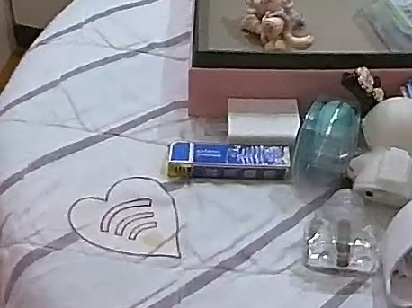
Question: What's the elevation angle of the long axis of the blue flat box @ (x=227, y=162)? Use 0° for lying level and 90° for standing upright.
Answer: 2 degrees

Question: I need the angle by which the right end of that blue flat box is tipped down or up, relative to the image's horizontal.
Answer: Down by 3 degrees

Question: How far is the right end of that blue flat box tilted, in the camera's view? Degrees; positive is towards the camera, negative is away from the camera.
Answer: -4

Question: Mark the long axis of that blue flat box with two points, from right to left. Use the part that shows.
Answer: (x=289, y=164) and (x=165, y=158)

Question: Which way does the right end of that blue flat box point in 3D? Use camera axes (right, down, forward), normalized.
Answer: [1.00, 0.06, 0.03]

